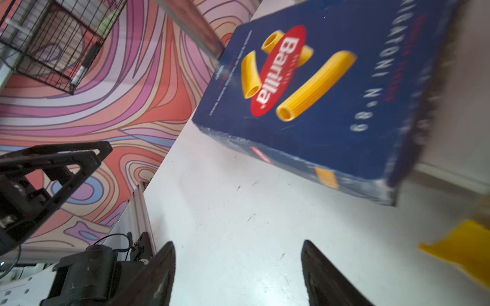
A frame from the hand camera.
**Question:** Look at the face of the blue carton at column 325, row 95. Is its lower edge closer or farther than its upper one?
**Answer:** Closer.

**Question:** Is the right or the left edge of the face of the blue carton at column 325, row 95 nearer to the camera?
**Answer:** The right edge.

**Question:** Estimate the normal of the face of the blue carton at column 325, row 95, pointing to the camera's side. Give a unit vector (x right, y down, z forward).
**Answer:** (-0.58, -0.36, -0.73)

